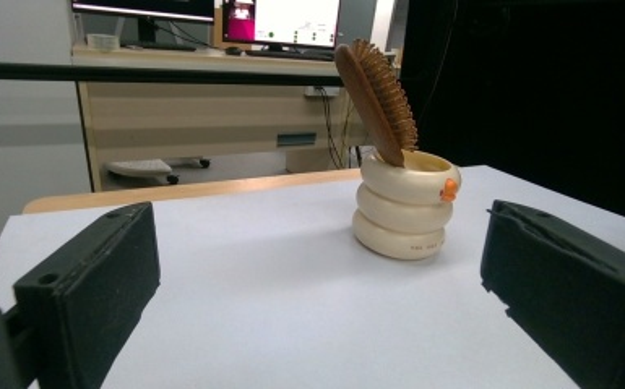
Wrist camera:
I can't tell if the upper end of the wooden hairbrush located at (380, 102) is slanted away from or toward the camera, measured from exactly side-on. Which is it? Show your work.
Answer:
Ends: upper (352, 39); lower (407, 164)
Axis, lower to upper (right, down, forward): x=-0.45, y=-0.84, z=-0.31
Result: Toward the camera.
